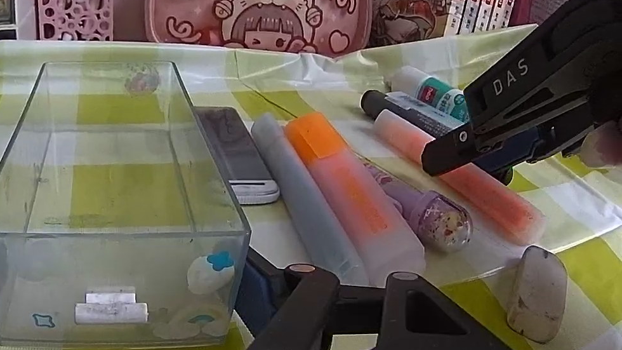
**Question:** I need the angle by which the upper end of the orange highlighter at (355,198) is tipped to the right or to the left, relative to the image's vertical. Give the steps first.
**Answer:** Ends: upper (298,114); lower (407,283)
Result: to the left by 33 degrees

